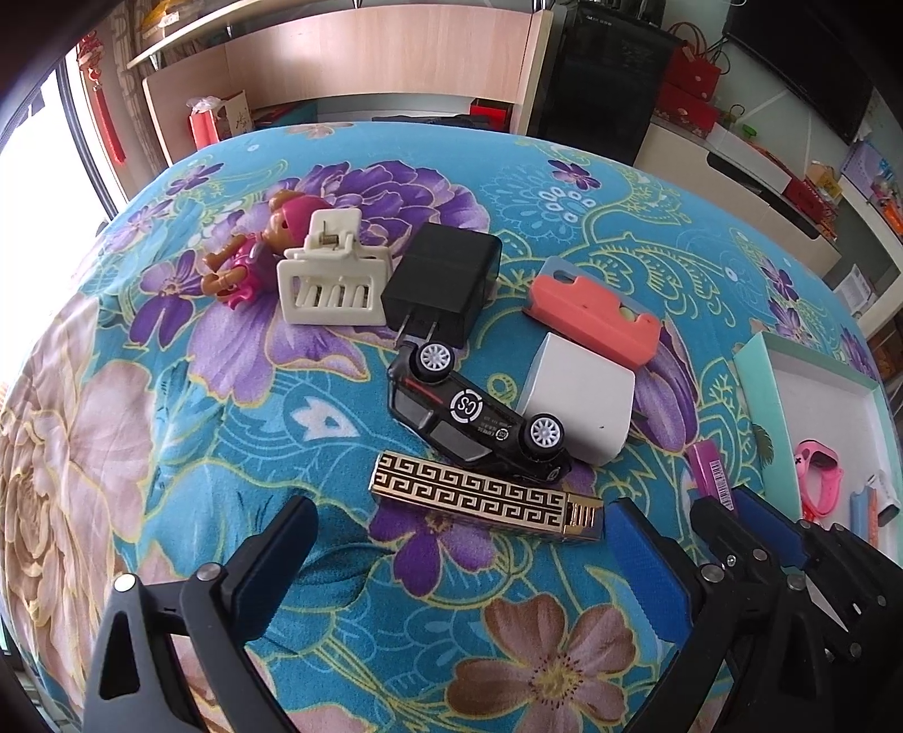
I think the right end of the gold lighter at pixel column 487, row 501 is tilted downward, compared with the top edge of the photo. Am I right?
Yep

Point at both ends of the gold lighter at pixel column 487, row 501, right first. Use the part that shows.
column 603, row 524 and column 373, row 470

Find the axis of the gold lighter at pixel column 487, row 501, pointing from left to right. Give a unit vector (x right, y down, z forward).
x=0.96, y=0.27, z=-0.01

